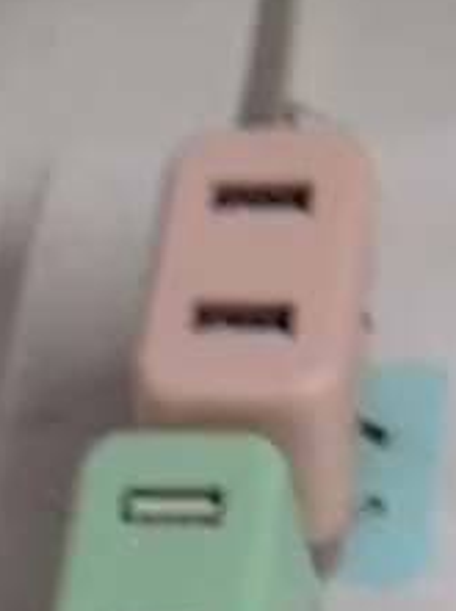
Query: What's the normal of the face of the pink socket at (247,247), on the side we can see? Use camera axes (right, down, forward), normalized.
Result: (-0.08, -0.58, -0.81)
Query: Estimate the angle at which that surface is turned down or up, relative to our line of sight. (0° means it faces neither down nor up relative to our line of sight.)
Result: Up by 37 deg.
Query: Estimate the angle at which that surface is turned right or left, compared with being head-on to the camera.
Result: Left by 6 deg.
